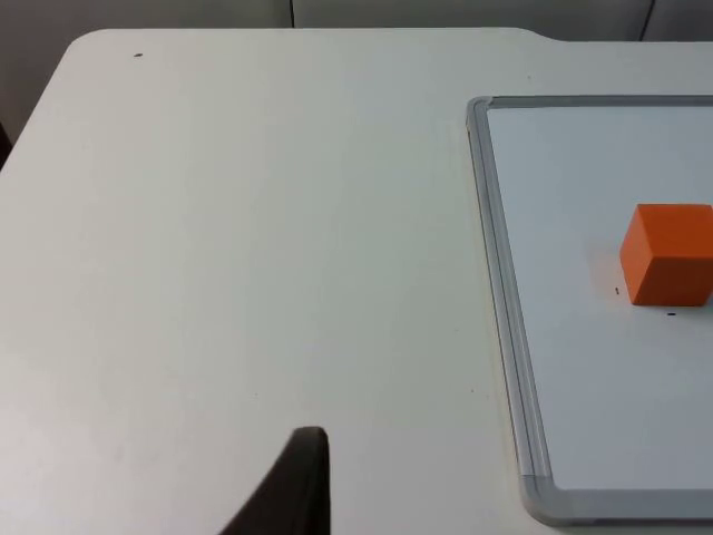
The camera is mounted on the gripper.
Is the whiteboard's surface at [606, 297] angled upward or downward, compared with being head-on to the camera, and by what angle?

40 degrees upward.

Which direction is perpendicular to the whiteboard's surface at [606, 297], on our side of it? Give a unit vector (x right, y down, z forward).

[-0.02, -0.66, -0.75]

